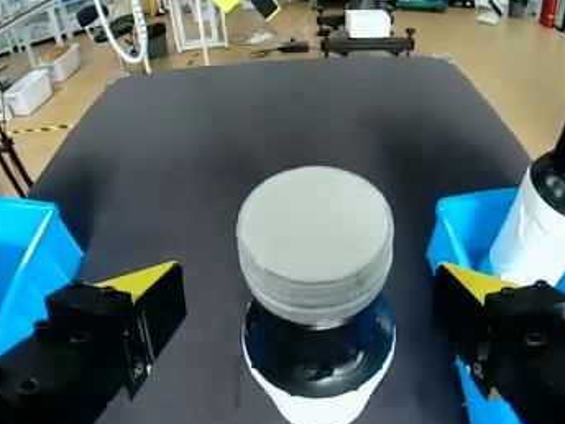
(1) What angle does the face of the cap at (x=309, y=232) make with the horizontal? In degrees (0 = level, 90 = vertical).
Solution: 6°
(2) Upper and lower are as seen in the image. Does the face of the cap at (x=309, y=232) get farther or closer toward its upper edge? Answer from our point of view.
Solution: farther
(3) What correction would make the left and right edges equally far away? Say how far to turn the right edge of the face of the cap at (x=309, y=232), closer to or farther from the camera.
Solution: turn it farther from the camera by 3°
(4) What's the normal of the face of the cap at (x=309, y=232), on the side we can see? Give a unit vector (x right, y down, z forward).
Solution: x=-0.10, y=-0.58, z=-0.81
